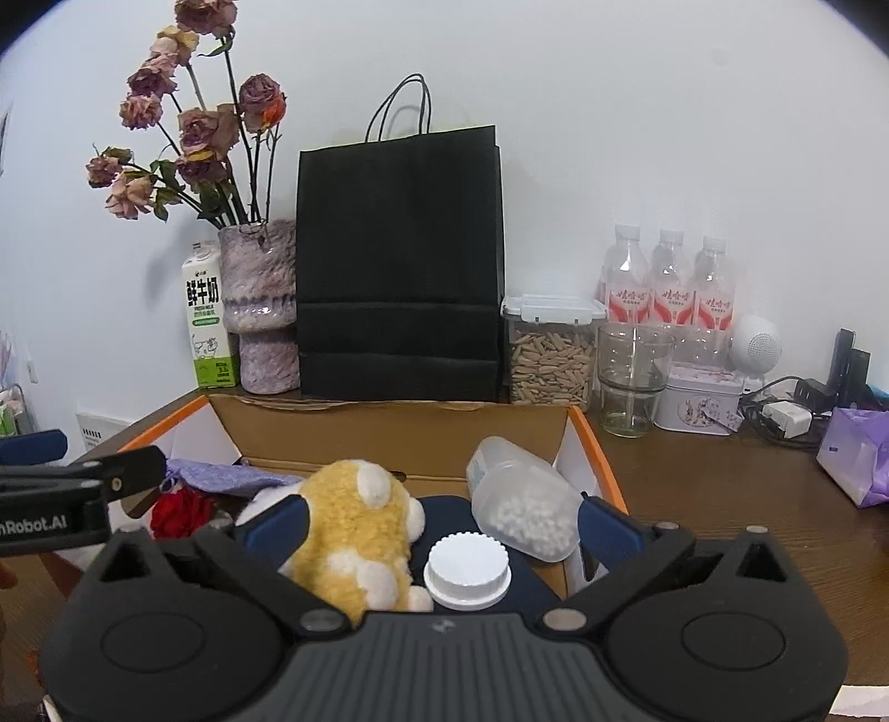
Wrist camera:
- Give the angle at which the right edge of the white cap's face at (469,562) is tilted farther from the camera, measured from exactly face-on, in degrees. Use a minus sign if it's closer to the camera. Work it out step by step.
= Normal (right, down, forward): [0.00, -0.94, -0.34]
Result: 3
